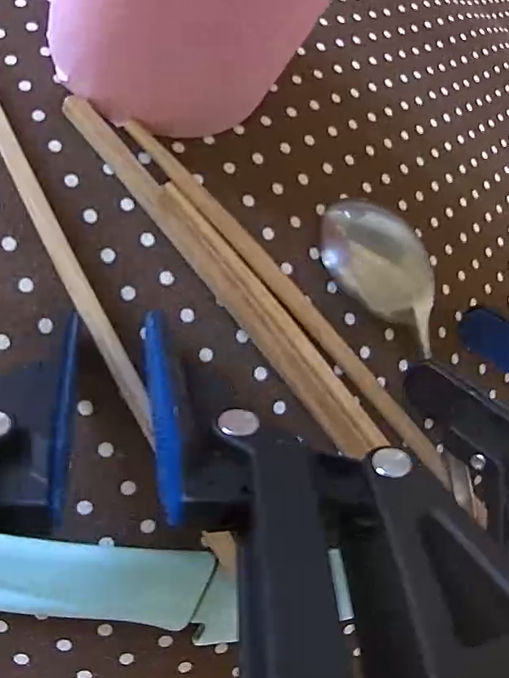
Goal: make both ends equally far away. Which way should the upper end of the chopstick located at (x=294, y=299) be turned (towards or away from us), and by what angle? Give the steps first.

Ends: upper (x=127, y=121); lower (x=448, y=481)
Axis, lower to upper (right, down, forward): (-0.66, -0.71, -0.25)
Result: Turn it 18 deg away from us.

